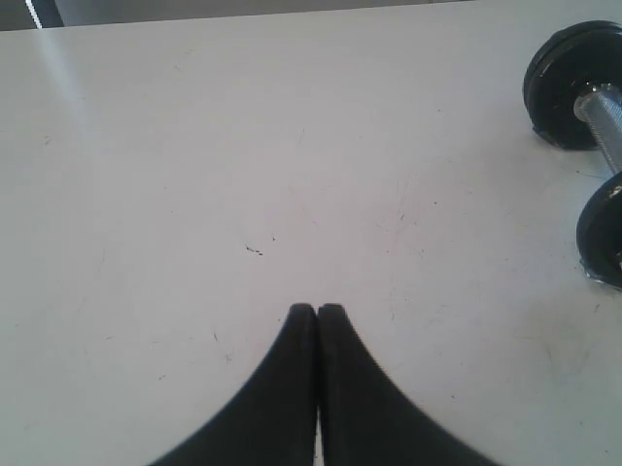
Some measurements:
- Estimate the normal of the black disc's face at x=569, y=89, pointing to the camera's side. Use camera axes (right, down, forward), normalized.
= (-0.13, 0.49, -0.86)
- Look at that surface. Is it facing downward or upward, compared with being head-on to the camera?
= Down.
